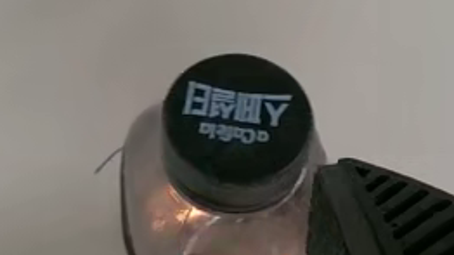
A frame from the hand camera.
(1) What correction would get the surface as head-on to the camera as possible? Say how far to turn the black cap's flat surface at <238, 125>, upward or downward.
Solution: turn it down by 27 degrees
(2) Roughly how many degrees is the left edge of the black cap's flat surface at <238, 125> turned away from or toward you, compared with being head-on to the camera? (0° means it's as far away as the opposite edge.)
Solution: toward by 6 degrees
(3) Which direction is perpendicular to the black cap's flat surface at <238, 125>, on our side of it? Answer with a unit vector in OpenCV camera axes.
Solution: [0.07, -0.45, -0.89]
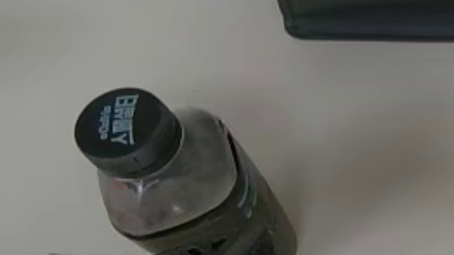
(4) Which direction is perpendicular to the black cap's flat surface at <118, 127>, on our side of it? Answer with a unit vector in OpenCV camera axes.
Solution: [-0.33, -0.47, -0.82]
